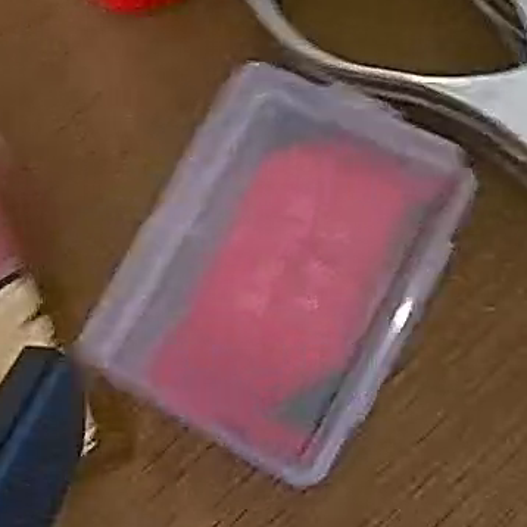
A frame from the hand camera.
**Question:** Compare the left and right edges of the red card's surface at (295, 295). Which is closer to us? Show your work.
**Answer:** Normal (right, down, forward): (-0.24, -0.14, -0.96)
Result: right

